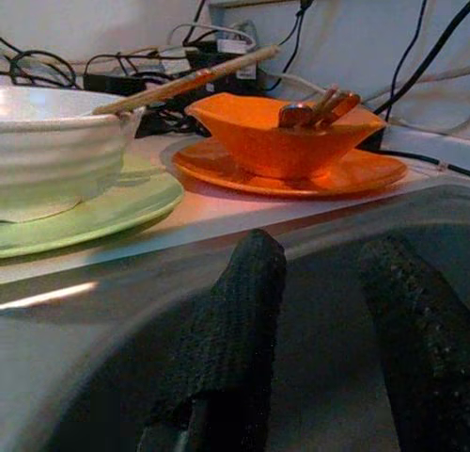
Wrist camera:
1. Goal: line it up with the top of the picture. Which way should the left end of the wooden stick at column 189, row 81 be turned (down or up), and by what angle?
Turn it 20° up.
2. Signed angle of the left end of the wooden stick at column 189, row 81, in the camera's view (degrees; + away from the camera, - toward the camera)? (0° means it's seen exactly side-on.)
8
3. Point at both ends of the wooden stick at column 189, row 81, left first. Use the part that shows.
column 94, row 116 and column 279, row 49
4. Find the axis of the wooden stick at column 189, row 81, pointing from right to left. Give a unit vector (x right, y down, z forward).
x=-0.93, y=0.34, z=0.16
